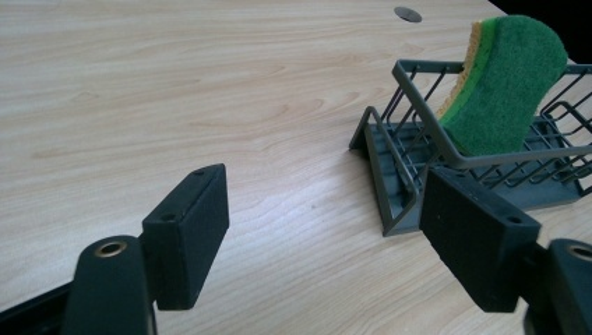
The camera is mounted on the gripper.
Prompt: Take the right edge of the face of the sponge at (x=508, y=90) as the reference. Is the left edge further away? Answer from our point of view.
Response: Nope.

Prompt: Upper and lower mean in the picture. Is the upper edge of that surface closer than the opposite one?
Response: Yep.

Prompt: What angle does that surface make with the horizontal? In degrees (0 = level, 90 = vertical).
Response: 51°.

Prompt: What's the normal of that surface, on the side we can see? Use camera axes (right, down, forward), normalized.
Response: x=0.25, y=0.28, z=-0.93

